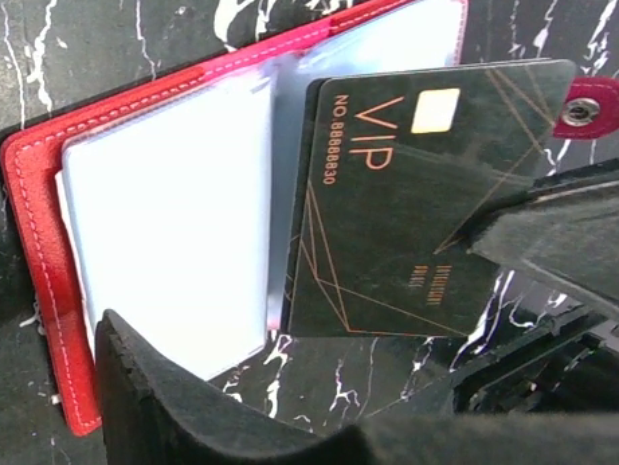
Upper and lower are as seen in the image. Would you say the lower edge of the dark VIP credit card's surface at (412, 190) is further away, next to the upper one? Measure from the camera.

Yes.

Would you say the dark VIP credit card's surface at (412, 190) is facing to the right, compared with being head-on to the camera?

Yes.

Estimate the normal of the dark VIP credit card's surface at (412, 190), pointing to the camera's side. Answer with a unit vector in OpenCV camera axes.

[0.18, 0.52, -0.83]

